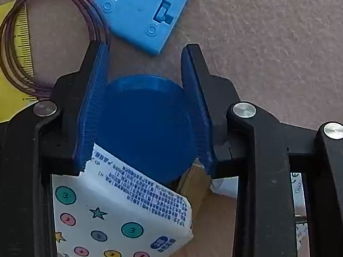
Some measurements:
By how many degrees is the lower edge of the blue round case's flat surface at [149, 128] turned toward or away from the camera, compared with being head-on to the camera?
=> 12 degrees away.
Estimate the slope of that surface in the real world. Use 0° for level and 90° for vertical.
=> 1 degree.
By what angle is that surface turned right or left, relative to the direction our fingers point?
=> 2 degrees left.
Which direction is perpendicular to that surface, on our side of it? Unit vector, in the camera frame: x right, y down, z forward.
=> (0.07, 0.20, -0.98)
